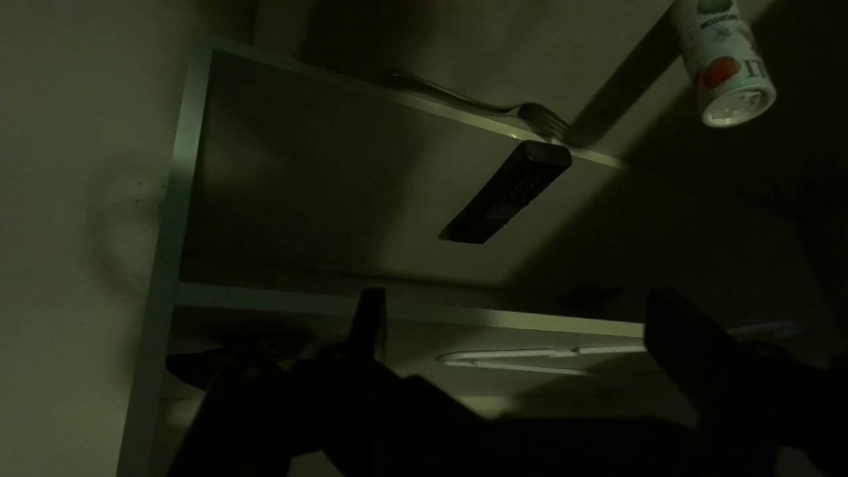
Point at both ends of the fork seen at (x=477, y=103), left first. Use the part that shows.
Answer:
(x=386, y=77) and (x=569, y=128)
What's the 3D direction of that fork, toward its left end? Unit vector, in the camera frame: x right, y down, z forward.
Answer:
(-0.91, -0.13, -0.39)
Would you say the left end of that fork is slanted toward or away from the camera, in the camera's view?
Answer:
toward
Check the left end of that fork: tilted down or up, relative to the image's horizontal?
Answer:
up
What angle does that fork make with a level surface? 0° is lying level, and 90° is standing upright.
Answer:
1 deg
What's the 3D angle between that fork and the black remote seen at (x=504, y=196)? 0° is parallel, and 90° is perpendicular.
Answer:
88 deg
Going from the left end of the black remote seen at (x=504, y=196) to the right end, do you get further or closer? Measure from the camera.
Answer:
closer
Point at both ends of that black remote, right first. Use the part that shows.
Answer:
(x=561, y=142) and (x=449, y=248)
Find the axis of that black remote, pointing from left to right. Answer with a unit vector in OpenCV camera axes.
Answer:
(0.37, -0.41, -0.83)
